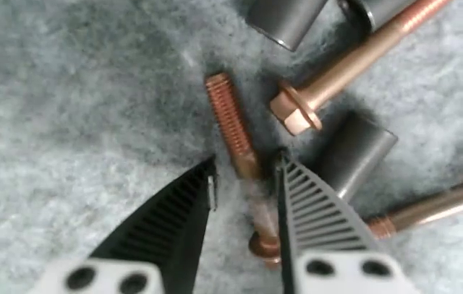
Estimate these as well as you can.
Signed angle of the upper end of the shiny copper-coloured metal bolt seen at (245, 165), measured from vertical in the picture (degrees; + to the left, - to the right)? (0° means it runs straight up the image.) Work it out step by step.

Ends: upper (216, 74); lower (278, 264)
Result: 18

